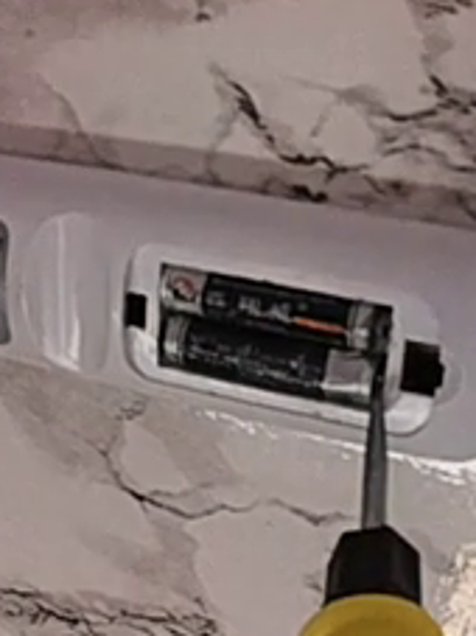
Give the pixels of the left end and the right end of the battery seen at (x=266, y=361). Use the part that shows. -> (x=160, y=337) and (x=371, y=384)
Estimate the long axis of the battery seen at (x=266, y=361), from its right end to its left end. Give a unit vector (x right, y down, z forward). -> (-0.92, -0.20, 0.33)
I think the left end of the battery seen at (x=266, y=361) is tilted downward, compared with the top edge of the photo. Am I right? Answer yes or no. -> no
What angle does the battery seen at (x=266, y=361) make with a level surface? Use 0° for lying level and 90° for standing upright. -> 0 degrees
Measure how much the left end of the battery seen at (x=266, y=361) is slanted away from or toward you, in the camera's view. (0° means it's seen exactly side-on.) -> 17 degrees away
